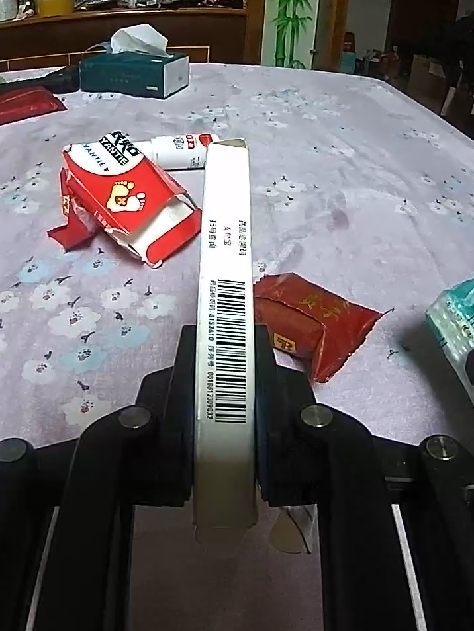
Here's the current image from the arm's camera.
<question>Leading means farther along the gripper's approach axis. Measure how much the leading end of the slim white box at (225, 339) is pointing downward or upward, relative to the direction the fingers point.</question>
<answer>up by 41°</answer>
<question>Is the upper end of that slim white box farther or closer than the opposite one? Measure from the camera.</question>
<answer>farther</answer>
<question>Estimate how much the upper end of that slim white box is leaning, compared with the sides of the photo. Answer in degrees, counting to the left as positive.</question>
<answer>0</answer>
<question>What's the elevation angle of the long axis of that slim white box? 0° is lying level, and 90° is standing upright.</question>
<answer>22°</answer>
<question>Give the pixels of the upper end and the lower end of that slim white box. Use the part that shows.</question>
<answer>(226, 138) and (224, 536)</answer>
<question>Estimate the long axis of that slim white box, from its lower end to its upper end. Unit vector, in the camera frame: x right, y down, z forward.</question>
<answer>x=-0.01, y=-0.93, z=0.37</answer>
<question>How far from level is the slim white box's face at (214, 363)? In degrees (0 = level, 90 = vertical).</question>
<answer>22°</answer>
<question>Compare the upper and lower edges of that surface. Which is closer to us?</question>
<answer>lower</answer>
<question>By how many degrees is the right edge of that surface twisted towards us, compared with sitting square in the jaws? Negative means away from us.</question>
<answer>-5</answer>
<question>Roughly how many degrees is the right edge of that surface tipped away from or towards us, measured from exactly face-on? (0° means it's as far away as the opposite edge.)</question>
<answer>away by 4°</answer>
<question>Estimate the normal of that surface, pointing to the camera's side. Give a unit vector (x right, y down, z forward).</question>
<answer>x=0.12, y=-0.37, z=-0.92</answer>
